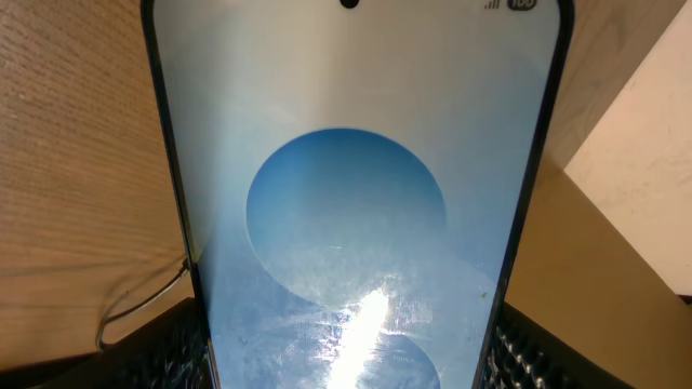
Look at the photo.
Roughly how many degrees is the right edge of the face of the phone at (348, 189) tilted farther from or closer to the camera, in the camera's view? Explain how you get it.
Normal (right, down, forward): [-0.07, 0.38, -0.92]
Result: 4 deg closer
